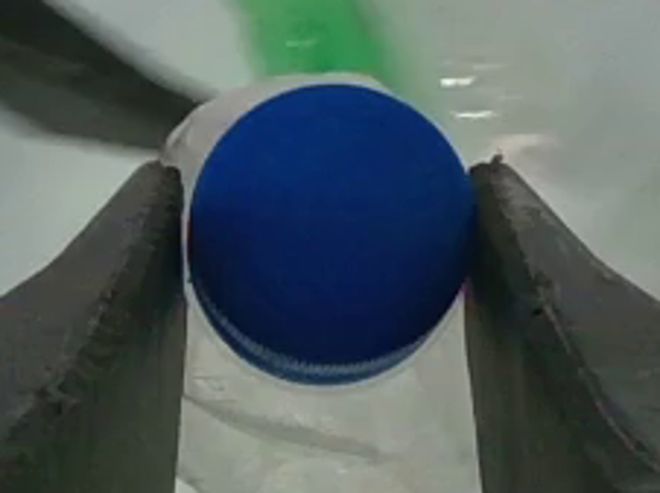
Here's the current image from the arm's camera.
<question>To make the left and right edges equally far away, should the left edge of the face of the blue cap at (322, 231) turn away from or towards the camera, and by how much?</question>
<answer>Turn it away from the camera by 1°.</answer>
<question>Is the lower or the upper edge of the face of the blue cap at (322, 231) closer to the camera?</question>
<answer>Lower.</answer>
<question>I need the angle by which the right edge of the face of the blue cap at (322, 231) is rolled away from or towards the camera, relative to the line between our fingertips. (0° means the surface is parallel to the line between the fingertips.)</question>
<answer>Away by 2°.</answer>
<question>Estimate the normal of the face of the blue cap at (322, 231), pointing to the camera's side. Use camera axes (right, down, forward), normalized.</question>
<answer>[0.02, -0.22, -0.98]</answer>
